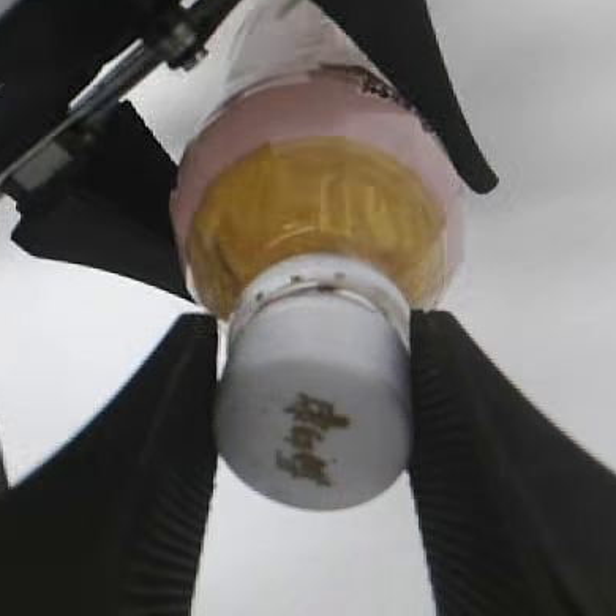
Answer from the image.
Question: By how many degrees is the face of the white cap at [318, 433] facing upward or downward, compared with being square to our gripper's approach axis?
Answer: down by 1°

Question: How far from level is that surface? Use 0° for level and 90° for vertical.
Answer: 24°

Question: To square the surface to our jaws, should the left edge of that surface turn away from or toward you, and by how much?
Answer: turn it toward me by 6°

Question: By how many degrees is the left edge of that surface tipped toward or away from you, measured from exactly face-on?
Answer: away by 6°

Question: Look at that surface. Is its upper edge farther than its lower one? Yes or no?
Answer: no

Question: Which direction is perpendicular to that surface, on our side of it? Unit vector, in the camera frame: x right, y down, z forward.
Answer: [-0.09, 0.54, -0.84]

